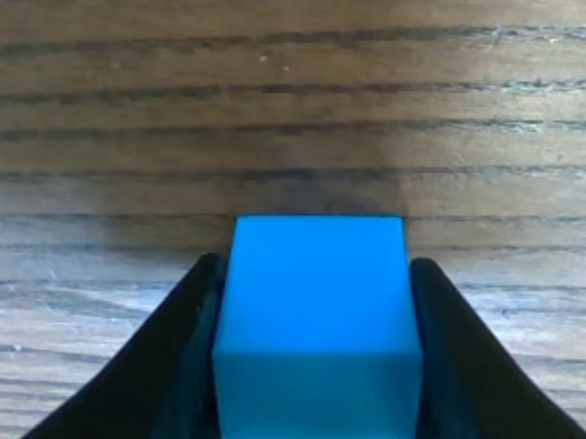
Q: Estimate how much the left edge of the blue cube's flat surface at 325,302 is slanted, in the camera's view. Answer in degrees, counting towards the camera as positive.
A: 2
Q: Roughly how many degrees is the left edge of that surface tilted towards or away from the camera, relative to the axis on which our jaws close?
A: 0°
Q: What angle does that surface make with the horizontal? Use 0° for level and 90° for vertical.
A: 86°
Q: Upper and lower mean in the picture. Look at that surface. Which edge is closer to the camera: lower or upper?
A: lower
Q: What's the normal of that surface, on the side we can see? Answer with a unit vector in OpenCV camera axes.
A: (0.00, -0.77, -0.64)
